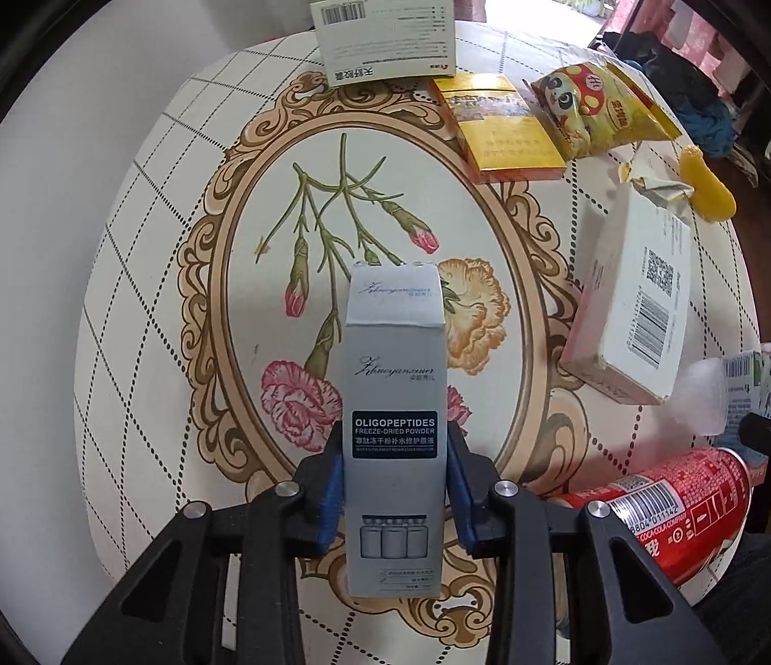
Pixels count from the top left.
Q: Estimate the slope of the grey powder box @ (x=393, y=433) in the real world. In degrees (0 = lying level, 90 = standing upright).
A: 3 degrees
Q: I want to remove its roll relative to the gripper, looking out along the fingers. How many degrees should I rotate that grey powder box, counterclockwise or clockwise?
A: turn it 2 degrees clockwise
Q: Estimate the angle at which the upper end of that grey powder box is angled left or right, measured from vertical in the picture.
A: 1 degree left
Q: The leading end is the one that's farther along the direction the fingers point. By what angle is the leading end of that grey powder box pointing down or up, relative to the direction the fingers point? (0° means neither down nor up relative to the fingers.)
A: 64 degrees up
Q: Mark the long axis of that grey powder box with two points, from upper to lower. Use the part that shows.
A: (x=390, y=264) and (x=397, y=599)
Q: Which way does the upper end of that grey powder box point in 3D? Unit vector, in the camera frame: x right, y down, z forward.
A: x=-0.01, y=-0.97, z=0.24
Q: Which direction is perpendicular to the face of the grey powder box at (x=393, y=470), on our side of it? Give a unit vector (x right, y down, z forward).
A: x=-0.07, y=-0.21, z=-0.98
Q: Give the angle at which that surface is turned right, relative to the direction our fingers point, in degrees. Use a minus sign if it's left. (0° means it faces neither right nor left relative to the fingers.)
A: -3
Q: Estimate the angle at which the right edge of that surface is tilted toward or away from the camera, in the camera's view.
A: 3 degrees toward
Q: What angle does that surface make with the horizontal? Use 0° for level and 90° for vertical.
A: 2 degrees
